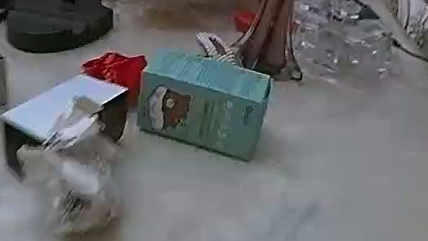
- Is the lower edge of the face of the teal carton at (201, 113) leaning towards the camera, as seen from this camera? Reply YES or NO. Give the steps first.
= Normal (right, down, forward): [-0.21, 0.44, -0.87]
Result: NO
